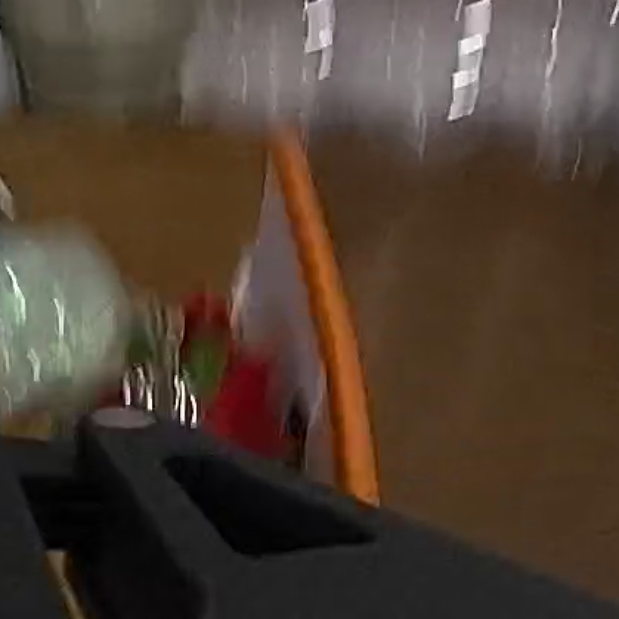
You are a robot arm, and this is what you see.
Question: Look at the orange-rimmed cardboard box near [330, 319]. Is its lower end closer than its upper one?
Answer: yes

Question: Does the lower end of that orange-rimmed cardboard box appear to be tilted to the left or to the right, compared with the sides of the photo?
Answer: to the right

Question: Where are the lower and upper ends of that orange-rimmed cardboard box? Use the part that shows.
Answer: [364, 507] and [284, 132]

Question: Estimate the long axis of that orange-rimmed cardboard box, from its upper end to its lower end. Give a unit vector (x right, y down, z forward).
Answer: x=0.16, y=0.67, z=-0.72

